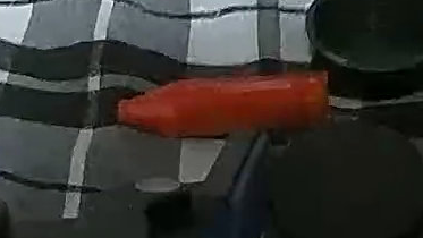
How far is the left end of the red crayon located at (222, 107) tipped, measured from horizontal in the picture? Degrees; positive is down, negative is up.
6
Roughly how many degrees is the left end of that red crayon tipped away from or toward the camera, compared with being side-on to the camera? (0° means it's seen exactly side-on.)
Away from the camera by 2°
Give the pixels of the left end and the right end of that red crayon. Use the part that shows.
(115, 117) and (329, 95)
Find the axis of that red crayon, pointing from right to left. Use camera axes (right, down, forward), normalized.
x=-0.99, y=0.11, z=0.06
